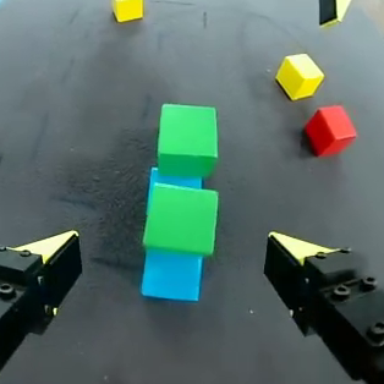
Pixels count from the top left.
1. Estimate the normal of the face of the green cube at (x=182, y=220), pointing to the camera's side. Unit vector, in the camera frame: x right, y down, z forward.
(0.10, -0.31, -0.95)
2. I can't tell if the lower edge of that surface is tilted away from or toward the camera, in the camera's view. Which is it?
Toward
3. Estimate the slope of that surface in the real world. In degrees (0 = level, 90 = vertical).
1 degree
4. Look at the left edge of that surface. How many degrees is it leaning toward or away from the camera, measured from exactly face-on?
4 degrees toward
